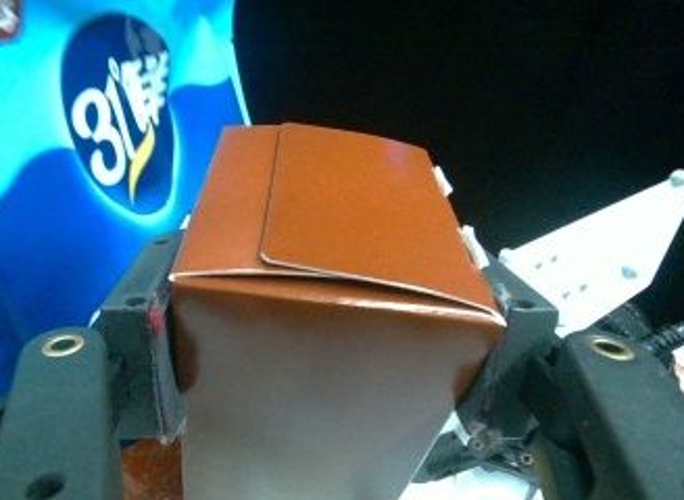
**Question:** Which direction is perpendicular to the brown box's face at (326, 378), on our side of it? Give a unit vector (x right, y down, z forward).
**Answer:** x=0.09, y=0.56, z=-0.83

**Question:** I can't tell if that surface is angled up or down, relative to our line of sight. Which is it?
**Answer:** down

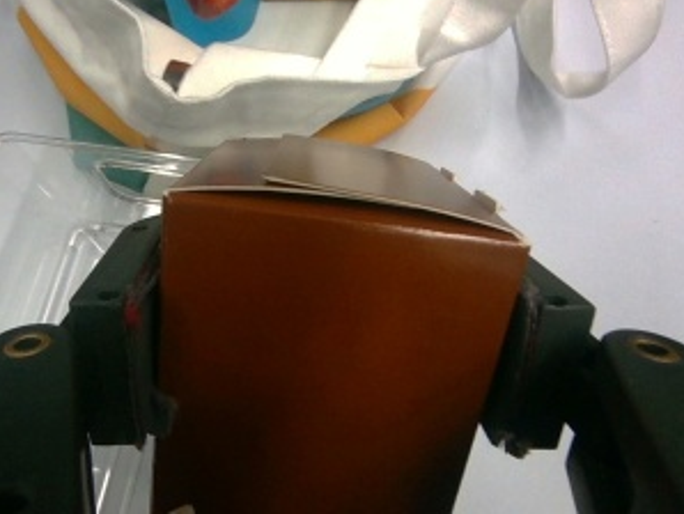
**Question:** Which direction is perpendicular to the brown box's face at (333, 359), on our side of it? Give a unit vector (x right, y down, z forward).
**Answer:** x=0.09, y=0.31, z=-0.95

